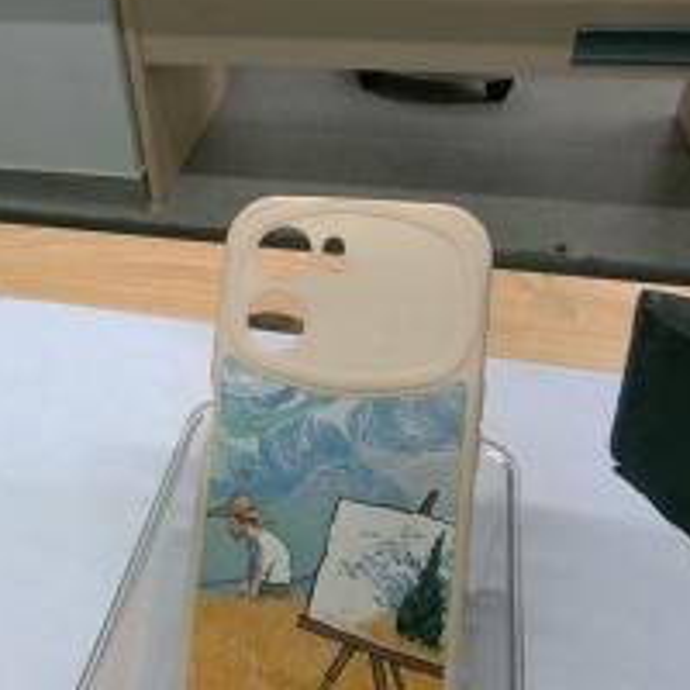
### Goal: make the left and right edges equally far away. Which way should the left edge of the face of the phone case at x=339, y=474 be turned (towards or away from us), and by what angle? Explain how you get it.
Normal (right, down, forward): [-0.09, -0.07, -0.99]
Result: turn it towards us by 5 degrees

